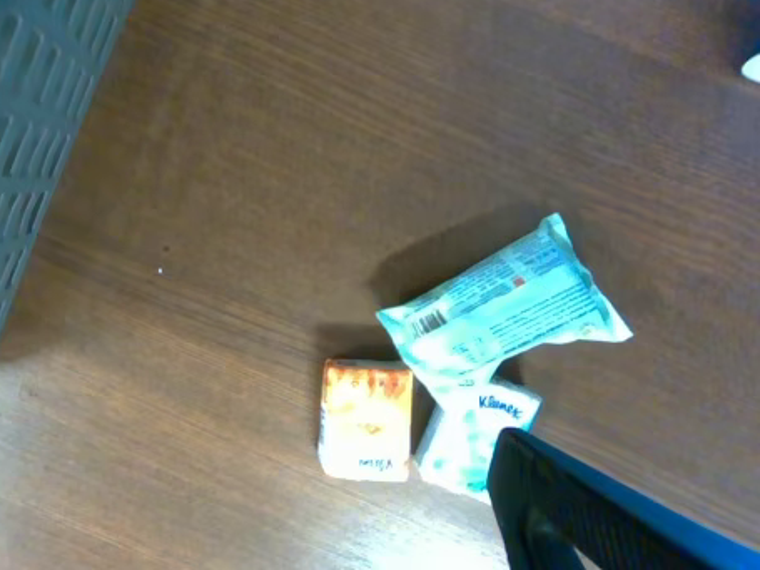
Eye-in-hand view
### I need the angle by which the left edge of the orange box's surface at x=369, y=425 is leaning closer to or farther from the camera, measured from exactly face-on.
Closer by 7 deg

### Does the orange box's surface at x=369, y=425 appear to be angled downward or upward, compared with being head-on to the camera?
Down

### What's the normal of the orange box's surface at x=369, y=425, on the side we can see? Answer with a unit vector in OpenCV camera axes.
(0.15, 0.14, -0.98)

